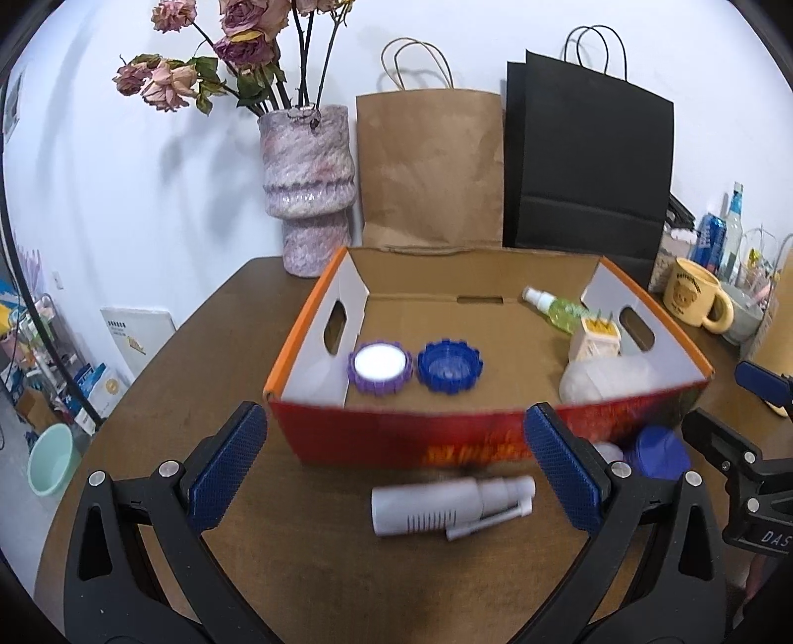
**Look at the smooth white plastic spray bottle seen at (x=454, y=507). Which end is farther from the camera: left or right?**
the right end

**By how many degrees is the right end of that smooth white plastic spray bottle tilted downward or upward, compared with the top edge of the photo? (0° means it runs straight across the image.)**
upward by 6 degrees

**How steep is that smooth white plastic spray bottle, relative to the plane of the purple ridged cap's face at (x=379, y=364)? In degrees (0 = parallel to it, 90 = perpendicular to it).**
7 degrees

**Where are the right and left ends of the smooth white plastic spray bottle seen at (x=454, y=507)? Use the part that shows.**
(x=536, y=494) and (x=370, y=512)

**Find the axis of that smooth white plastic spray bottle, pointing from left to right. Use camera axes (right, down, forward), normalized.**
[0.99, 0.06, 0.13]

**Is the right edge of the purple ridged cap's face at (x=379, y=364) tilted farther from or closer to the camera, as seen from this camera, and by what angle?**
closer to the camera by 3 degrees

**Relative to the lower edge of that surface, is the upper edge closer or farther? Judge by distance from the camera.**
farther

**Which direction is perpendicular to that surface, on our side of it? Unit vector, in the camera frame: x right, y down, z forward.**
[0.00, -0.78, -0.63]

